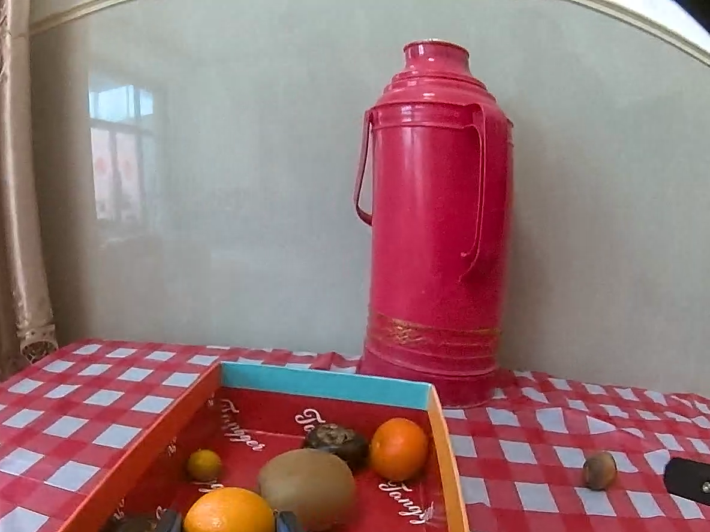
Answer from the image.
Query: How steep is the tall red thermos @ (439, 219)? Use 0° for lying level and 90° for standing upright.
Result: 88°
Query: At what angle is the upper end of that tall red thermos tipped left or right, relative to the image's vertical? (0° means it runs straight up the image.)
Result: 0°
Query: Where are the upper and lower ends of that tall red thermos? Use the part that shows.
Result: (428, 39) and (425, 402)
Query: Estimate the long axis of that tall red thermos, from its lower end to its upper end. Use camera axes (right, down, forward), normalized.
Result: x=0.02, y=-0.99, z=-0.14
